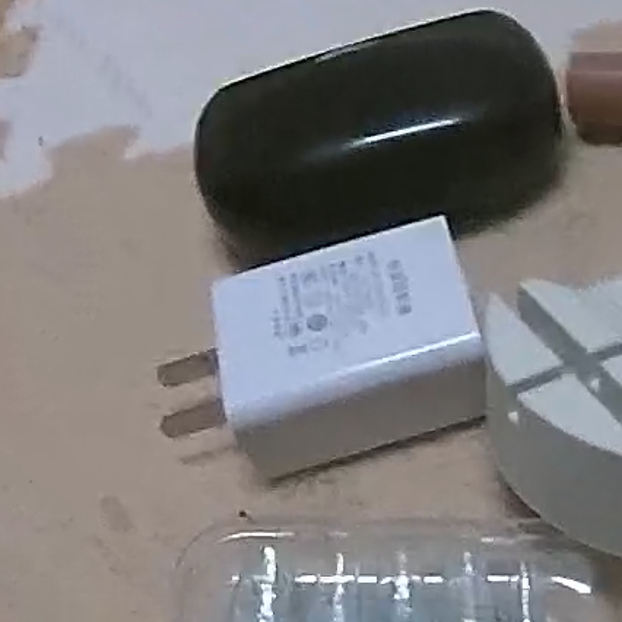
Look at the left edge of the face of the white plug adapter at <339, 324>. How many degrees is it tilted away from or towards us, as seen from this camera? 18 deg away from us
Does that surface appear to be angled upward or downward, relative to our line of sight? upward
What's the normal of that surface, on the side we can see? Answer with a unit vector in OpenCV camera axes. [-0.27, -0.61, -0.75]
